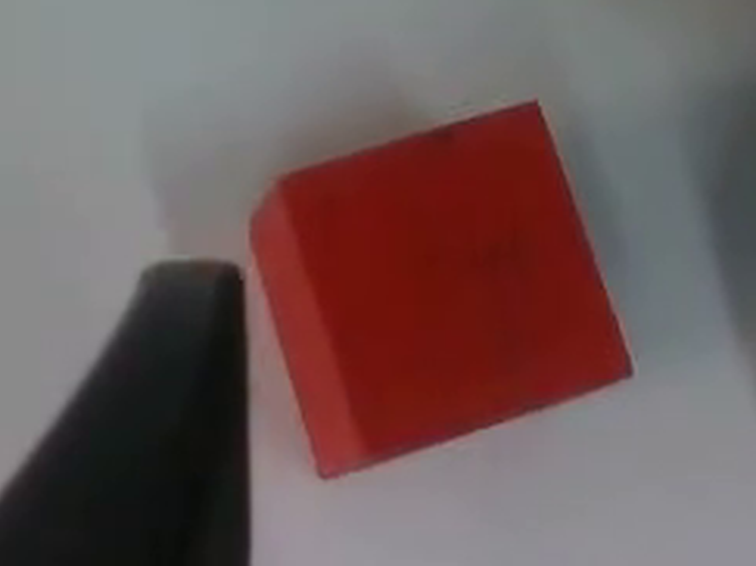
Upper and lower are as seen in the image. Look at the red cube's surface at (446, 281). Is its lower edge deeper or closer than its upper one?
closer
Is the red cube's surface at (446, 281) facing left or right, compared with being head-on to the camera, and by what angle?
11° right
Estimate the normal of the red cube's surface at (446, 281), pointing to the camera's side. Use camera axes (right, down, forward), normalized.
x=0.16, y=-0.14, z=-0.98
